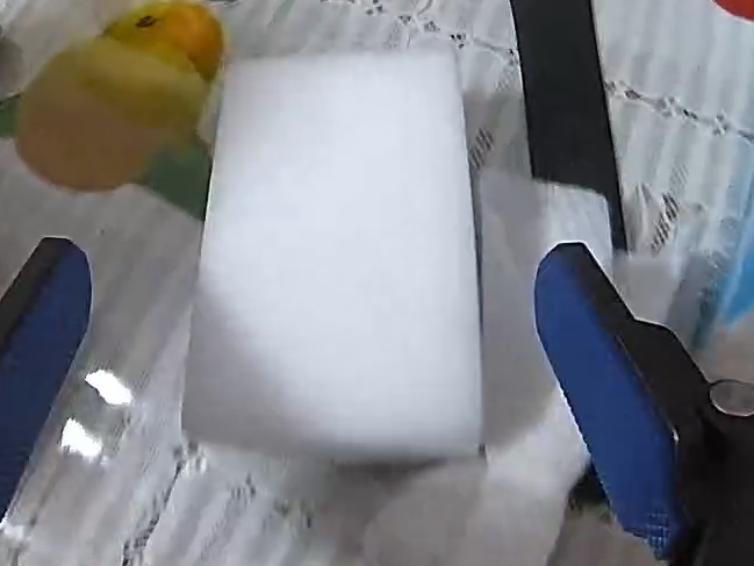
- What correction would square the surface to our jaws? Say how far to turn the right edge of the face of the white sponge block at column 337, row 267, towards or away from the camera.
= turn it 10° away from the camera
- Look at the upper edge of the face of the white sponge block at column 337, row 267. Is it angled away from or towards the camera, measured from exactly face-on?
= away from the camera
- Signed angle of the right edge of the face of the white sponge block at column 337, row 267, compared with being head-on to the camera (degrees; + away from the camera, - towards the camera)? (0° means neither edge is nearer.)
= -8
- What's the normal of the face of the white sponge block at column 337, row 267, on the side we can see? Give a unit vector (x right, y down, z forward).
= (-0.09, -0.26, -0.96)
